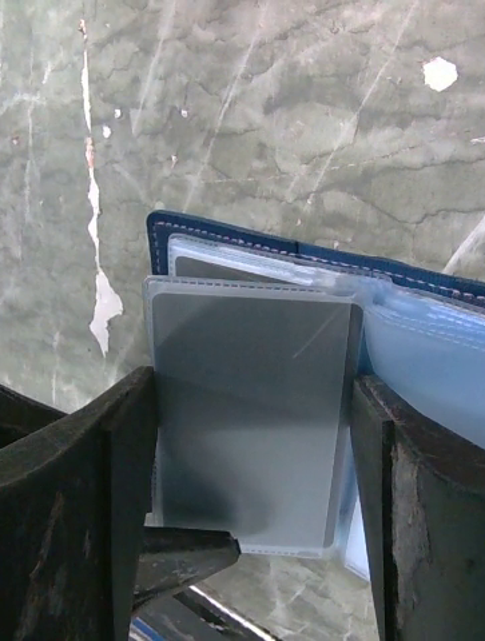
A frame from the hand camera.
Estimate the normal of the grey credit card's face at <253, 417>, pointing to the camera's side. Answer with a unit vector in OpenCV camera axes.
[-0.11, 0.39, -0.91]
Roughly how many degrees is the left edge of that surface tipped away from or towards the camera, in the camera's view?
6 degrees away from the camera.
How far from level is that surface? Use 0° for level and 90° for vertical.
30 degrees.
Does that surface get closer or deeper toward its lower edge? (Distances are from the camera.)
Deeper.
